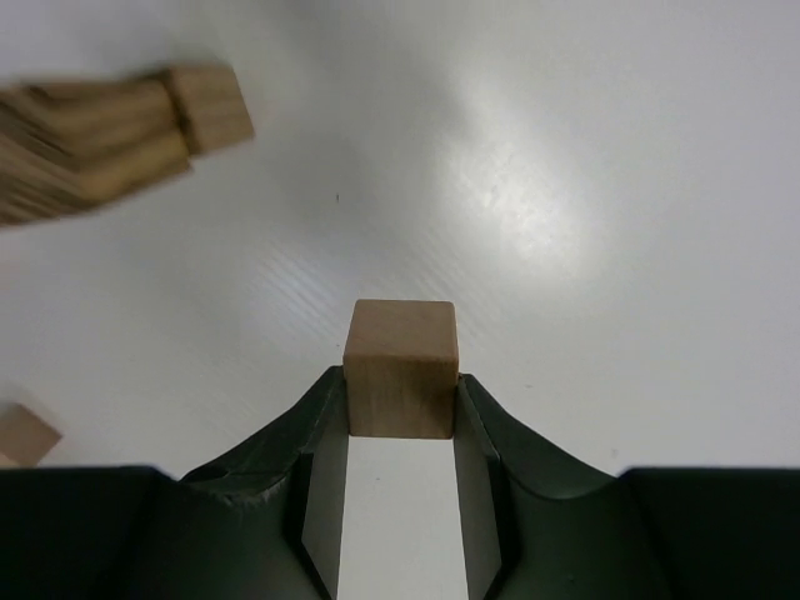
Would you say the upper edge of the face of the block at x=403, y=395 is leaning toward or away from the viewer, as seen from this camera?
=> toward
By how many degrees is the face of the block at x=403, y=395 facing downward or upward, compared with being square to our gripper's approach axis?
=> 20 degrees up
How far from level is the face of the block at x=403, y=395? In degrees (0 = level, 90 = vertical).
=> 4 degrees
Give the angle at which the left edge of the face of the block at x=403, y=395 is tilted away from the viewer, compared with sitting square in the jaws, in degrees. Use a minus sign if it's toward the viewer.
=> -2
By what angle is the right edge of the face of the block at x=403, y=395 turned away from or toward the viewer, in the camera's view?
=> 2 degrees away
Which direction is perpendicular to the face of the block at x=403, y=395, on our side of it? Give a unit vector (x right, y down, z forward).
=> x=0.02, y=0.47, z=-0.88
